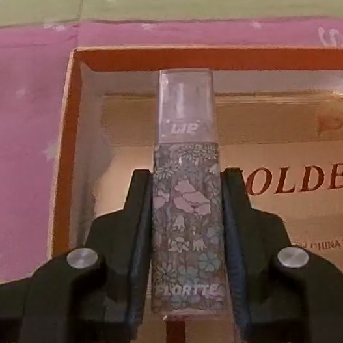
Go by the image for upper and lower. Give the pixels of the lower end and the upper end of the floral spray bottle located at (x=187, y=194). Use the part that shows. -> (x=191, y=319) and (x=184, y=69)
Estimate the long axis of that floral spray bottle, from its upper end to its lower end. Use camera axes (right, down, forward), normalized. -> [0.00, 0.88, -0.47]
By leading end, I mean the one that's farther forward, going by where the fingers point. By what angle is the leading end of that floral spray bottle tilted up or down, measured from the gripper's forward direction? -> Up by 33°.
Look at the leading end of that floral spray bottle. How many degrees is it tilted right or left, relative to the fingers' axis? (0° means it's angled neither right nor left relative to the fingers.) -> Left by 2°.
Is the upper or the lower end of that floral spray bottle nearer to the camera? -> The lower end.
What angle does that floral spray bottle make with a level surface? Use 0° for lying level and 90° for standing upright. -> 6°.
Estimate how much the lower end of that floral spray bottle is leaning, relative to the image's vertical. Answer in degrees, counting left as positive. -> -2
